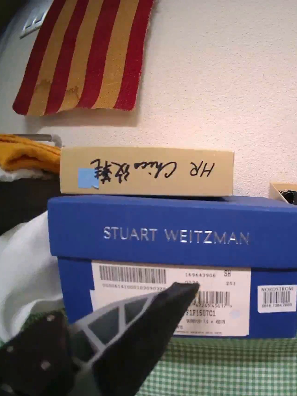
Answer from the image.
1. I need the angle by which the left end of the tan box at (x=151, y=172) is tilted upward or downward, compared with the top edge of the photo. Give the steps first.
Ends: left (x=59, y=173); right (x=233, y=174)
Result: 0°
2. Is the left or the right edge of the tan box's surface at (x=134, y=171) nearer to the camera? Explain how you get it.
Normal (right, down, forward): (-0.31, 0.11, -0.94)
Result: right
